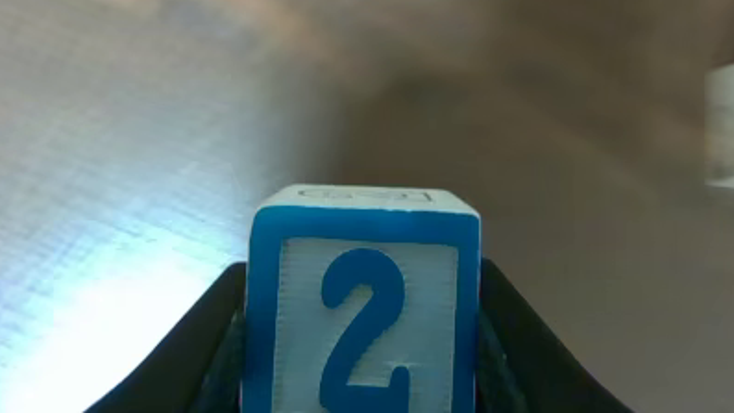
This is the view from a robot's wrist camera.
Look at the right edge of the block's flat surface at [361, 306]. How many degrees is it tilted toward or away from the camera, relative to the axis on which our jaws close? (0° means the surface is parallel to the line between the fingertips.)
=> Away by 1 degree
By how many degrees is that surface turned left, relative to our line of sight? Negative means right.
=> -2
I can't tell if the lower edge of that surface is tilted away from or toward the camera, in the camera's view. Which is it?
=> Away
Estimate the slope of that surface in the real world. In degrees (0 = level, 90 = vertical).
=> 2 degrees
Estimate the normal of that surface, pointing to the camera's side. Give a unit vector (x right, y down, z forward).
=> x=0.04, y=0.09, z=-1.00
